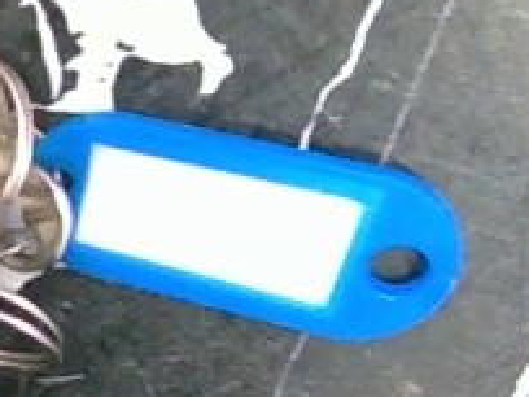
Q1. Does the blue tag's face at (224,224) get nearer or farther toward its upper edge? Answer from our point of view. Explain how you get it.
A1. Normal (right, down, forward): x=-0.07, y=0.31, z=-0.95
Result: Nearer.

